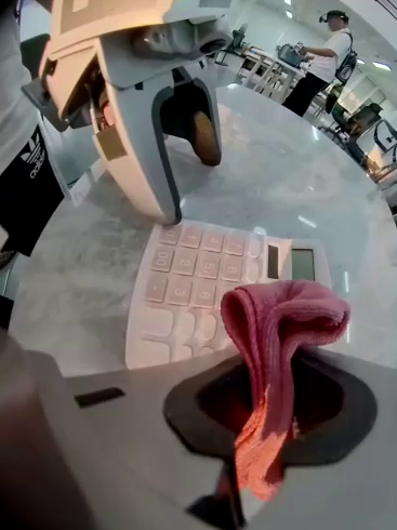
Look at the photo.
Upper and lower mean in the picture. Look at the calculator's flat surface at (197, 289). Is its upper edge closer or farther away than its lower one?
farther away
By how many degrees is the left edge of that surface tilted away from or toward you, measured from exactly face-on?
3 deg away
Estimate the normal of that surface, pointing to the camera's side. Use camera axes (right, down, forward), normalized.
(-0.04, -0.32, -0.94)
